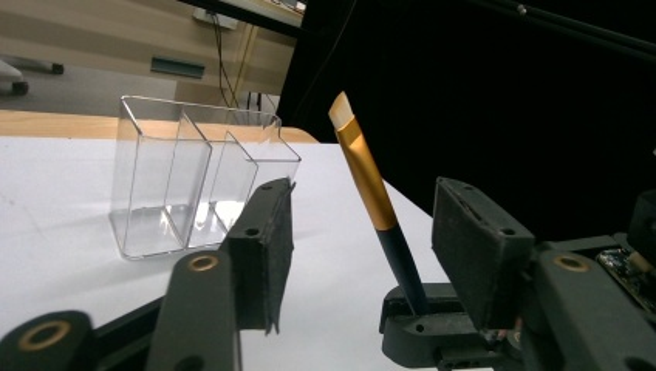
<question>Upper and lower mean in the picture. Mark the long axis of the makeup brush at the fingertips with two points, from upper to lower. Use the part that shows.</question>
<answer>x=334, y=95 and x=422, y=315</answer>
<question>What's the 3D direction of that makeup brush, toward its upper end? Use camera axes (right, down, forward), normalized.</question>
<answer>x=-0.38, y=-0.77, z=-0.52</answer>
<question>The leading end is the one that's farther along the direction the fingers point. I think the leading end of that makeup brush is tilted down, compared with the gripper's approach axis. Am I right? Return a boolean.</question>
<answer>true</answer>
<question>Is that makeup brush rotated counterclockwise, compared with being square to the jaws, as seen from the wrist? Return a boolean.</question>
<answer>true</answer>
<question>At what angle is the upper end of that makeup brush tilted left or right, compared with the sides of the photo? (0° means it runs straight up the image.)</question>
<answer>left by 22°</answer>
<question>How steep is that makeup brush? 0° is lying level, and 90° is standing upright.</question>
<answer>46°</answer>
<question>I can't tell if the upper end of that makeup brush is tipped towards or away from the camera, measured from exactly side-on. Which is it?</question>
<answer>towards the camera</answer>
